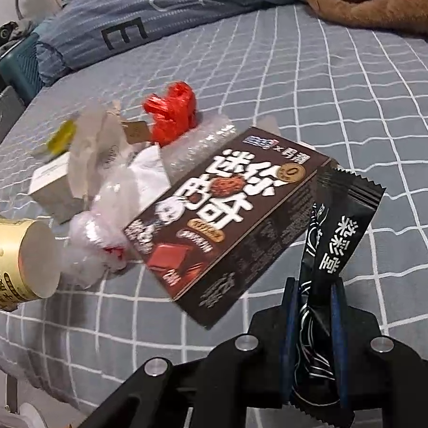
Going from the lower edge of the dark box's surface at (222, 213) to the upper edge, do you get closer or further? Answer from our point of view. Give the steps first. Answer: Normal (right, down, forward): (-0.34, -0.65, -0.68)
Result: Further.
